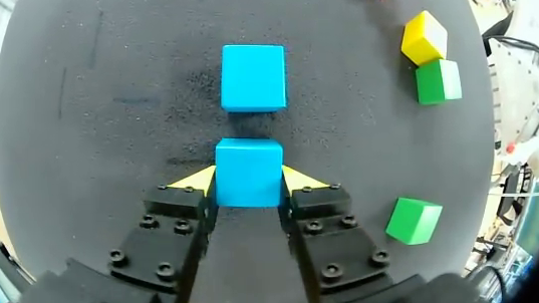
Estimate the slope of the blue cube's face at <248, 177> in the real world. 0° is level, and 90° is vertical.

5 deg

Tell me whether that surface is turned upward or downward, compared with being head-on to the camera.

down

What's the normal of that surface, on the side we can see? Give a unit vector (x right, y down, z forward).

[0.13, 0.19, -0.97]

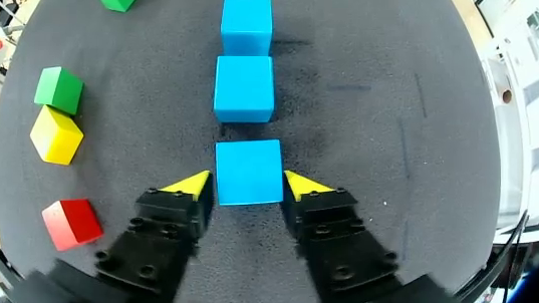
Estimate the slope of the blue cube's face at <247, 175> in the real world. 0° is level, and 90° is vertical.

0 deg

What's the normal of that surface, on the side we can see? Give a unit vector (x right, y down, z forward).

[0.10, -0.08, -0.99]

